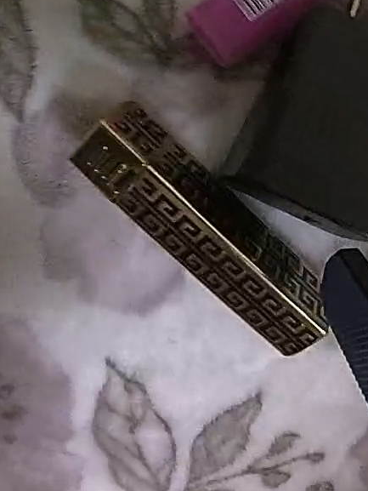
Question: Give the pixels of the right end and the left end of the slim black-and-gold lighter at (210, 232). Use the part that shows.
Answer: (324, 335) and (96, 126)

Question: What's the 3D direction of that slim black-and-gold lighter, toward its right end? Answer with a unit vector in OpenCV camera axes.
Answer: x=0.72, y=0.66, z=0.19

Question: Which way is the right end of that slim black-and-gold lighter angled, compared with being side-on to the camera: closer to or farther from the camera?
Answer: Farther.

